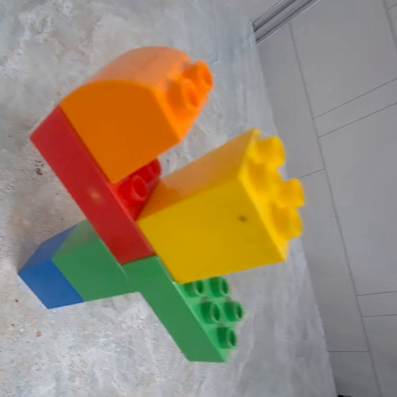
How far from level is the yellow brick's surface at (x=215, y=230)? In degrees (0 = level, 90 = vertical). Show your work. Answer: Normal (right, down, forward): [-0.18, 0.49, -0.85]
Up: [0.85, -0.32, -0.42]
Result: 87 degrees
